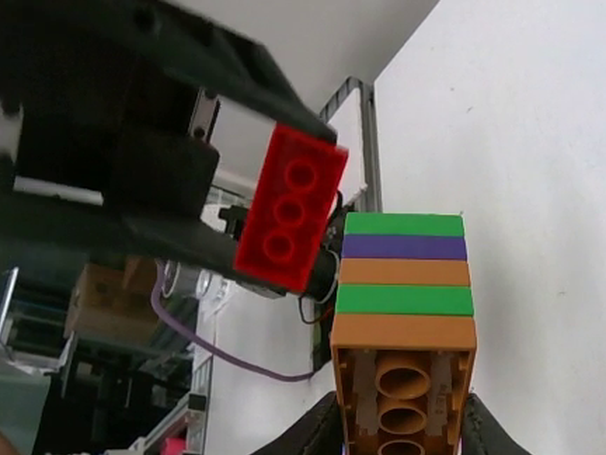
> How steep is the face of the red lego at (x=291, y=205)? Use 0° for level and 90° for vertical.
68 degrees
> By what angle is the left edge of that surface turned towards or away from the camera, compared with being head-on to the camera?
6 degrees away
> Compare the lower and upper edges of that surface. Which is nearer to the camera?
upper
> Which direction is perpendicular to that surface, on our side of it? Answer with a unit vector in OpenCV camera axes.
x=-0.09, y=0.19, z=-0.98
